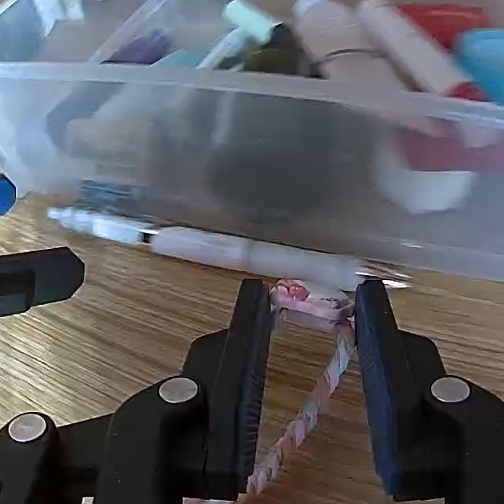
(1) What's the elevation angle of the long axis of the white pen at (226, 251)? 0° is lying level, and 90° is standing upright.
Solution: 1°
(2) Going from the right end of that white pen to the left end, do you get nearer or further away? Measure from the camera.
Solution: Further away
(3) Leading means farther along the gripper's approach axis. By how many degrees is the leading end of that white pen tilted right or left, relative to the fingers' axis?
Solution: Left by 75°
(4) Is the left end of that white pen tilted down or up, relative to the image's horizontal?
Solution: Up
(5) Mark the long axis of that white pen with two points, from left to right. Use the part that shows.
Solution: (47, 212) and (408, 281)
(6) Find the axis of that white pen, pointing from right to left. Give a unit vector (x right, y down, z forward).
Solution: x=-0.94, y=-0.17, z=0.31
